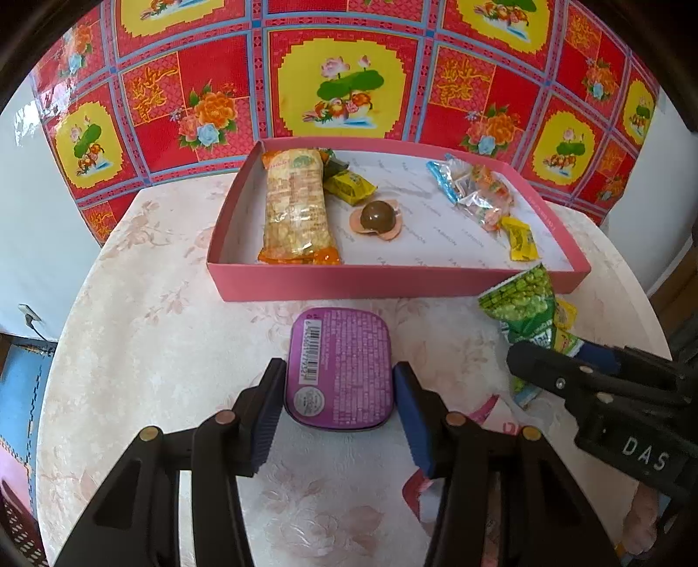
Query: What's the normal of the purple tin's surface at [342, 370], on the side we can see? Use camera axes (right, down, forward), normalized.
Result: x=0.12, y=-0.63, z=-0.77
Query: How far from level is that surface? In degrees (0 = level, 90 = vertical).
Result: 2 deg
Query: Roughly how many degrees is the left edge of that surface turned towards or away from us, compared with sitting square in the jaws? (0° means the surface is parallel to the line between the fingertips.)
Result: 4 deg towards us
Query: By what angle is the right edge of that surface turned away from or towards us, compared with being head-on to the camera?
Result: 6 deg away from us
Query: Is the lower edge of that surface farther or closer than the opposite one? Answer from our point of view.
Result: closer
